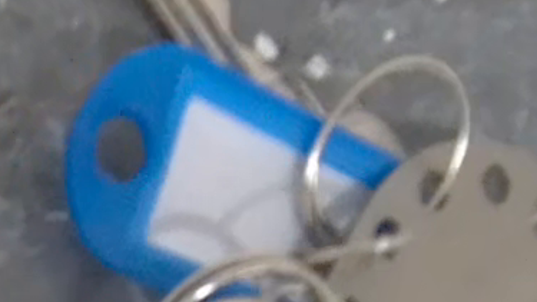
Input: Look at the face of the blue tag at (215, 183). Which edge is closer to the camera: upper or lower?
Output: Lower
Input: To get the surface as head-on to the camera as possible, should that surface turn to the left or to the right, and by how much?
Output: Turn it 34° left
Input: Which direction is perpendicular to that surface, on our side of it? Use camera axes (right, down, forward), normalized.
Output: x=0.59, y=-0.14, z=-0.79
